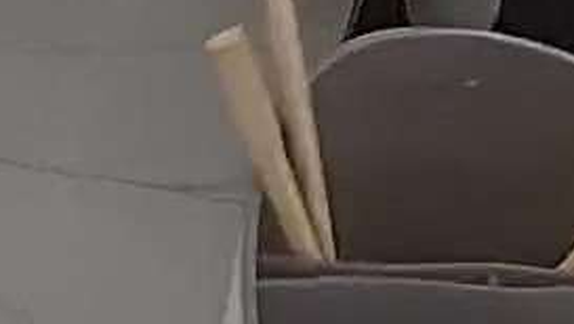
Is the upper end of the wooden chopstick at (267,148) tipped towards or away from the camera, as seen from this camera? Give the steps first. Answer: Ends: upper (222,30); lower (310,265)
Axis, lower to upper (right, down, forward): x=-0.28, y=-0.79, z=-0.54
Result: towards the camera
